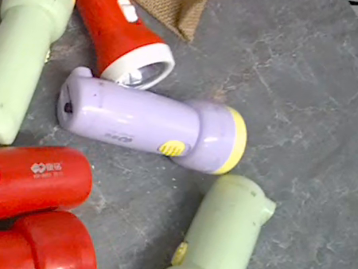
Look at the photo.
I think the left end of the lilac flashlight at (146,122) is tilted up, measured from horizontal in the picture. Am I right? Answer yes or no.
Yes
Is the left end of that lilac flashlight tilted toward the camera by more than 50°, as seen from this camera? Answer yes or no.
No
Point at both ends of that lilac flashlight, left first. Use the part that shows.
(58,99) and (244,147)
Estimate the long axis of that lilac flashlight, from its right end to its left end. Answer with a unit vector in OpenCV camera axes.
(-0.78, -0.19, -0.60)
